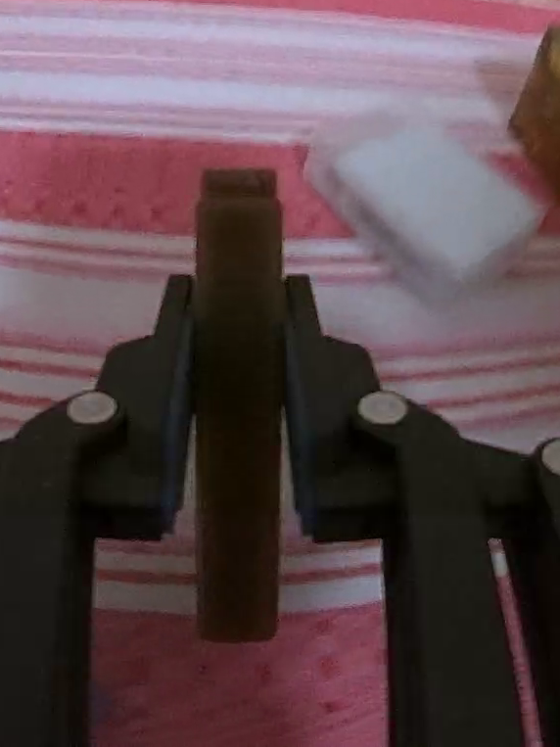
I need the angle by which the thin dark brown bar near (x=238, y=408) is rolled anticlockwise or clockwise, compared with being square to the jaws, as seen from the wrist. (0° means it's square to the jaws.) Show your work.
Ends: upper (x=241, y=169); lower (x=235, y=642)
Axis, lower to upper (right, down, forward): [0.00, -1.00, -0.07]
Fingers: [-0.07, -0.61, 0.79]
Result: 1 degree clockwise.

